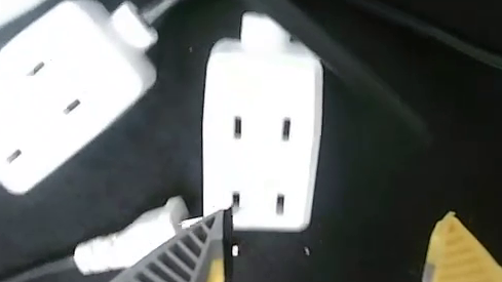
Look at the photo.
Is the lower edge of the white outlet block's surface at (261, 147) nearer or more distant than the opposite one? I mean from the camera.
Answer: more distant
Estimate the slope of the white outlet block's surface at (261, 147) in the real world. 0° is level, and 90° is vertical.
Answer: 2 degrees
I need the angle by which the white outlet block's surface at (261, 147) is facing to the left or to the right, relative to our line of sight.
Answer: to the left by 1 degree
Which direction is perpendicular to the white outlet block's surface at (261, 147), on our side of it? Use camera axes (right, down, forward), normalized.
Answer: [-0.04, 0.38, -0.93]
